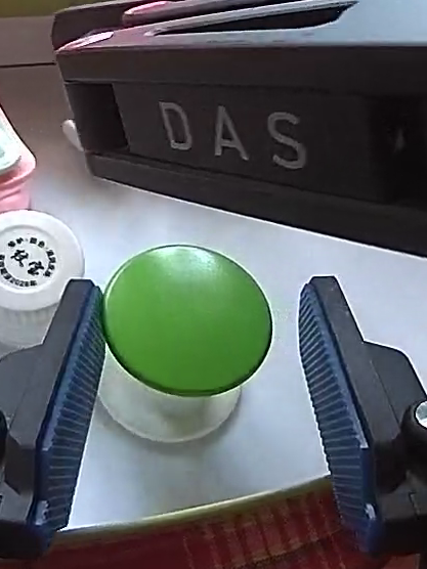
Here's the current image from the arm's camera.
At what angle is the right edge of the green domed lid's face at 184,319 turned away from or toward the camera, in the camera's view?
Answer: 7° away
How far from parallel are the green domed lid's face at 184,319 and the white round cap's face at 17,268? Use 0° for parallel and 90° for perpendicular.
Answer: 5°
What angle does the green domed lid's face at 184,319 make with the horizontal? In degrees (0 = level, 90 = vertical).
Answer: 3°
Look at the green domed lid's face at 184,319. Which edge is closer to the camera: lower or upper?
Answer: lower
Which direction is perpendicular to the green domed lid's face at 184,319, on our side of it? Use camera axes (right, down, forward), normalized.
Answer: (0.14, -0.48, -0.87)
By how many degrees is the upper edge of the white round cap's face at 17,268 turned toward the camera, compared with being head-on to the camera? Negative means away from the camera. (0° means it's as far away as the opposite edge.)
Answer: -30
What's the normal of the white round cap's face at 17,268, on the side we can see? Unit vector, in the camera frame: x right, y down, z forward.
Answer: (0.22, -0.48, -0.85)
